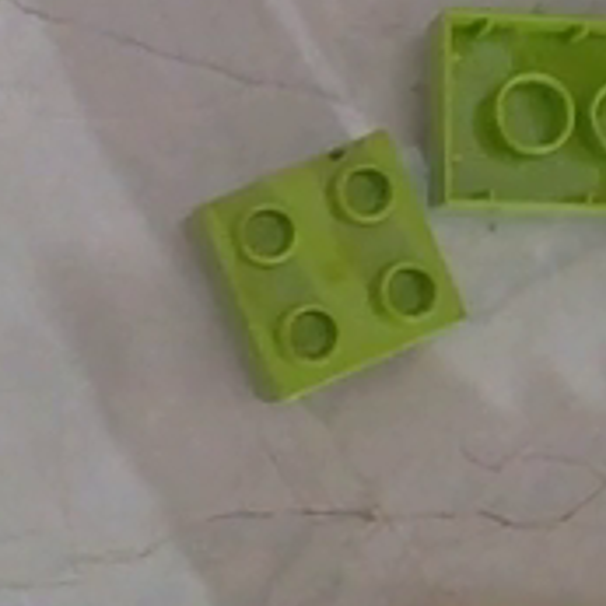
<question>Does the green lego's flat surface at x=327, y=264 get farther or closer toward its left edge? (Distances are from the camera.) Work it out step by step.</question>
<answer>Normal (right, down, forward): (0.14, -0.05, -0.99)
Result: Closer.</answer>
